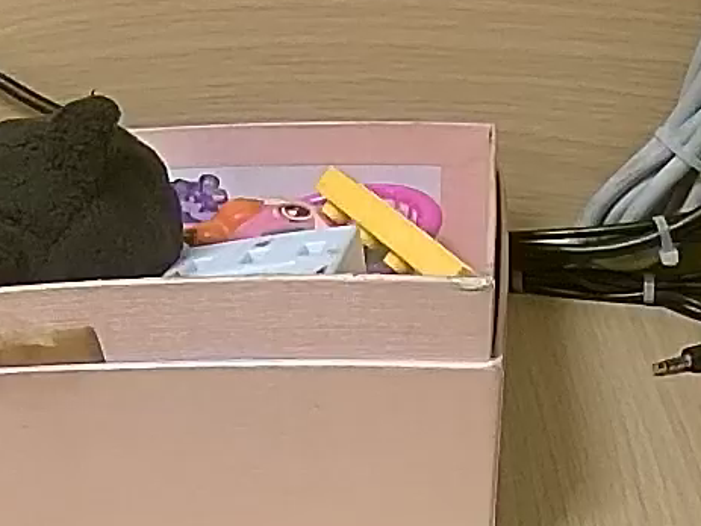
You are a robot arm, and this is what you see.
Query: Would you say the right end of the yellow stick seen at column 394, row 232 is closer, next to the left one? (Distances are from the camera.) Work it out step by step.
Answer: Ends: right column 469, row 288; left column 317, row 179
Axis, left to right (right, down, forward): [0.59, 0.47, -0.66]
Result: yes
